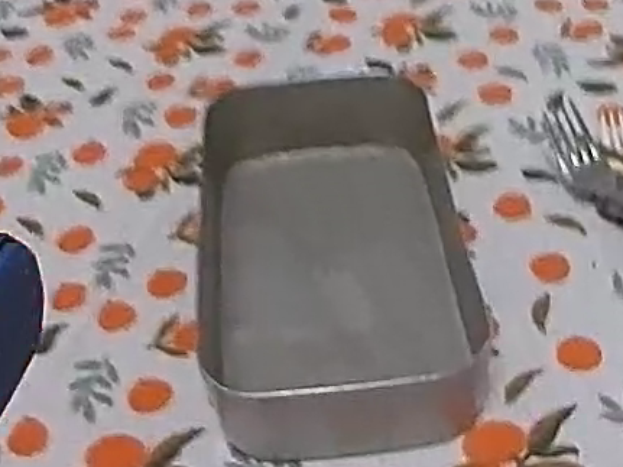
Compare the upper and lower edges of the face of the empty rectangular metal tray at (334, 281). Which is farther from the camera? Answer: upper
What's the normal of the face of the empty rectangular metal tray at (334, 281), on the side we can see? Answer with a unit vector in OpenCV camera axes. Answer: (-0.08, -0.69, -0.72)
